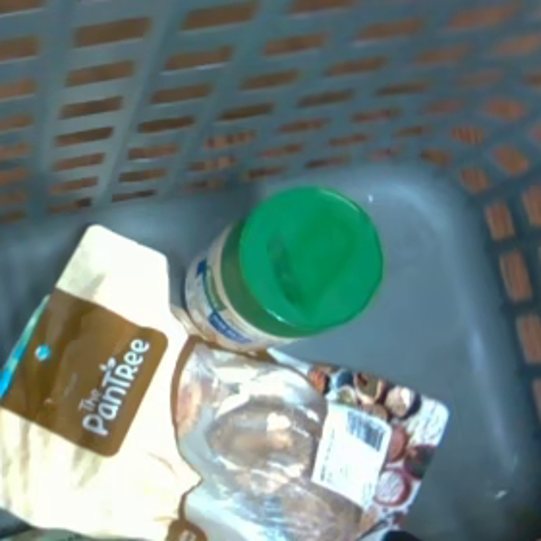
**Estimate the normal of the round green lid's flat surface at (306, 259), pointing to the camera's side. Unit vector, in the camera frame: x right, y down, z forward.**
[0.38, -0.23, -0.90]

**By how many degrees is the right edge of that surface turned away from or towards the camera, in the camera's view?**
26° away.

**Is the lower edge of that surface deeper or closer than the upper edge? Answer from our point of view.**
Closer.

